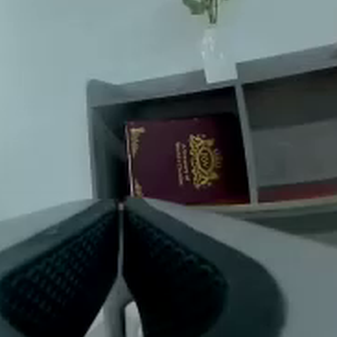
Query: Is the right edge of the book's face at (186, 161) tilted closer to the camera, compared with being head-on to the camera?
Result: No
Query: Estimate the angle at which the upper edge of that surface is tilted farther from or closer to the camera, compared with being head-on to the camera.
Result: 0°
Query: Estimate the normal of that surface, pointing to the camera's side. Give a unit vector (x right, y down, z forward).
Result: x=0.32, y=0.03, z=-0.95
